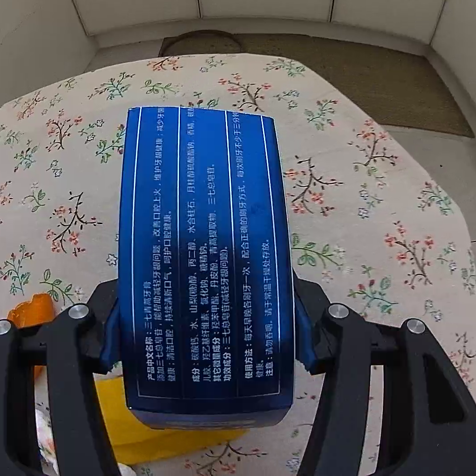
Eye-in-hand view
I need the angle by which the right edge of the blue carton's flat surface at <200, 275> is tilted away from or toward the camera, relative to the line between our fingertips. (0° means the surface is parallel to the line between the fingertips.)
2 degrees away

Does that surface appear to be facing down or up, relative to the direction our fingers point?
up

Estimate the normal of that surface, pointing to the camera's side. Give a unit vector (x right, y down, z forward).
x=0.14, y=-0.16, z=-0.98

